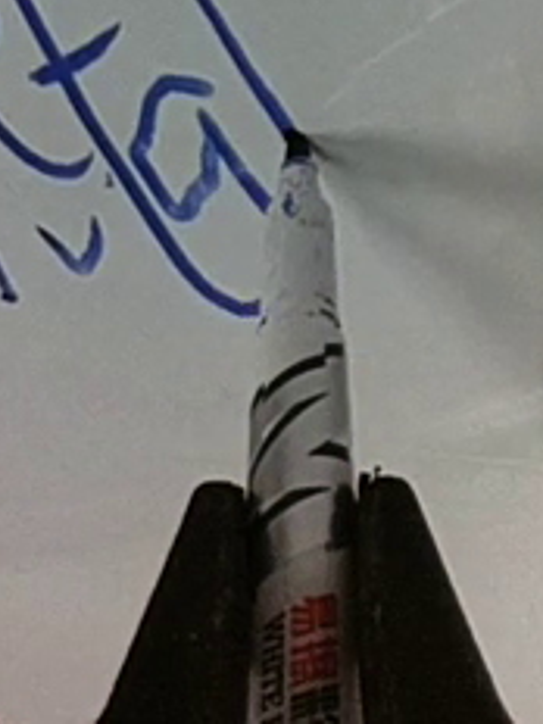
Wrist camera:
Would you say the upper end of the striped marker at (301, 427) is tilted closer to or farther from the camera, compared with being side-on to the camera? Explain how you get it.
Ends: upper (303, 132); lower (300, 723)
Axis, lower to upper (right, down, forward): (0.03, -0.66, 0.75)
Result: Farther from the camera
